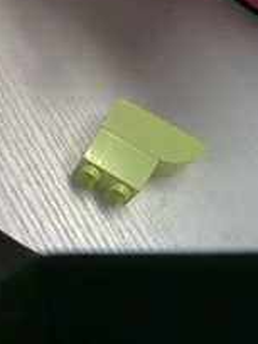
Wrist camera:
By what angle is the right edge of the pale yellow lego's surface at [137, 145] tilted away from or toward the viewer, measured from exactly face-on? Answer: 12° away from the viewer
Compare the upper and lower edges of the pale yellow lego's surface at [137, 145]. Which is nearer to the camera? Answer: the lower edge
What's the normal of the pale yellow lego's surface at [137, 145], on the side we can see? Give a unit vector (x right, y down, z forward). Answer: (0.20, -0.24, -0.95)
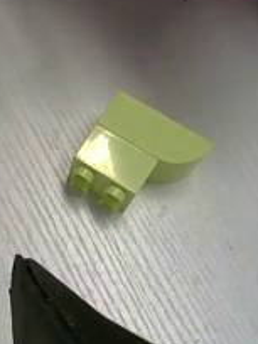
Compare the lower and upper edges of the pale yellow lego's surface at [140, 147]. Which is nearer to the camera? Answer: the lower edge
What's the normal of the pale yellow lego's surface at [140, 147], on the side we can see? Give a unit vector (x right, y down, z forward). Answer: (0.16, -0.31, -0.94)
